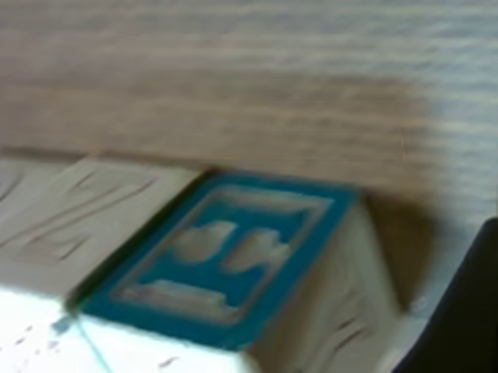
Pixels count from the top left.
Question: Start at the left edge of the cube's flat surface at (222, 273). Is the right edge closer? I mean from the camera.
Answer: yes

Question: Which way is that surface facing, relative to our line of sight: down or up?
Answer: up

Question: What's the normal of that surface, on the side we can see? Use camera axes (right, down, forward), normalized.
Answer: [-0.33, -0.75, -0.58]

